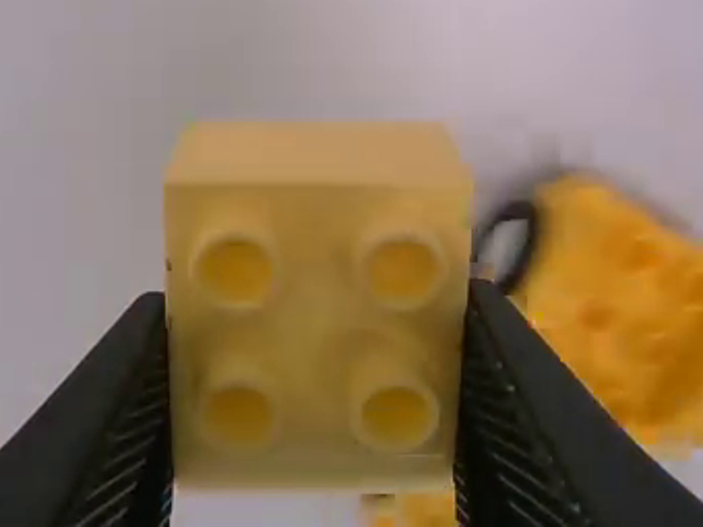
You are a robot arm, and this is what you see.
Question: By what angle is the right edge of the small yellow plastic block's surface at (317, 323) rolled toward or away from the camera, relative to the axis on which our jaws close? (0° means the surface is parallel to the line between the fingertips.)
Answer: 1° toward

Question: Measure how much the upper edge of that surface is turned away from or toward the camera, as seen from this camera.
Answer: 22° toward

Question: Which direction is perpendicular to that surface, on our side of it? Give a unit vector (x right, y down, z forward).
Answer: [0.02, 0.30, -0.95]

